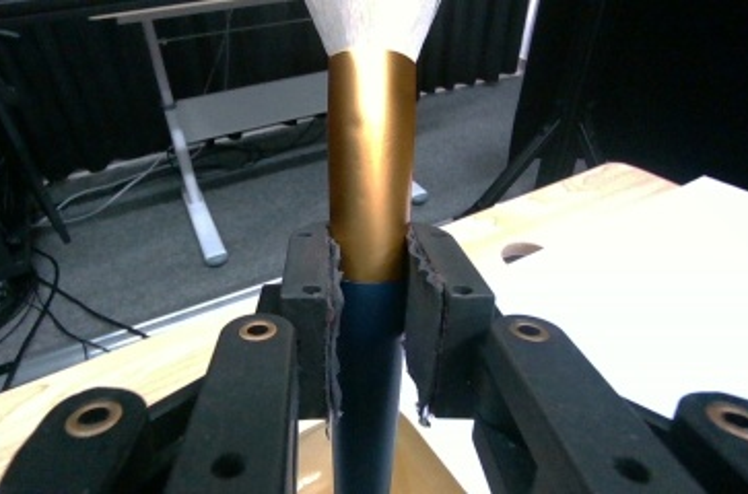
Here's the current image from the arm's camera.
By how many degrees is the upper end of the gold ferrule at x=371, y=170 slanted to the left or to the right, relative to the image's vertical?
right by 2 degrees

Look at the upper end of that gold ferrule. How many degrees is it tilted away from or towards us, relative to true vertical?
away by 27 degrees

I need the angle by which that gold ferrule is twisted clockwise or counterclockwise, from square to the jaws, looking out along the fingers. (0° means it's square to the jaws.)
CW by 1 degree

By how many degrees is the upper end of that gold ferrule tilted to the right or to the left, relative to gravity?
right by 5 degrees

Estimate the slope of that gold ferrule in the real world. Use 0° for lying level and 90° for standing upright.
62 degrees

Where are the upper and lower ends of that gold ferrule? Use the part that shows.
x=375, y=49 and x=367, y=281

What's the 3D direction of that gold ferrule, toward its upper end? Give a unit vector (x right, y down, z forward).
[0.04, -0.98, -0.18]

